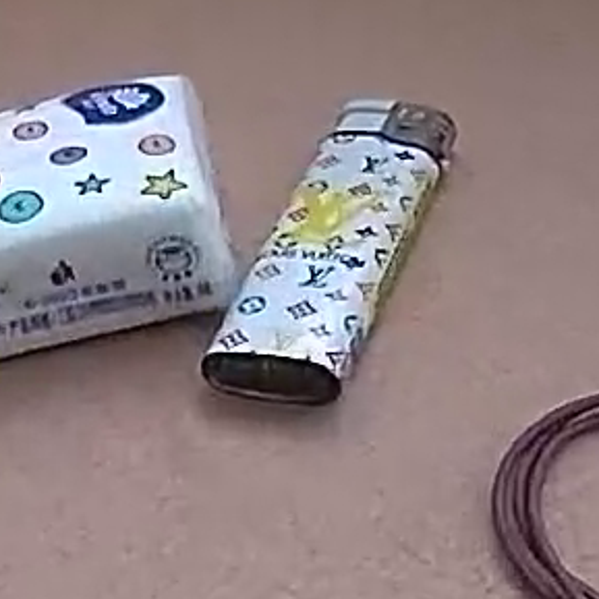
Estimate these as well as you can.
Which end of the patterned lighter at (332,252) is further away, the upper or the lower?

Upper.

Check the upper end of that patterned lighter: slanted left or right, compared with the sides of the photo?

Right.

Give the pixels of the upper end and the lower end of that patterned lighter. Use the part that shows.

(411,97) and (256,410)

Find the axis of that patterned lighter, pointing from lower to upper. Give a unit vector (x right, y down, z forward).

x=0.29, y=-0.63, z=0.72

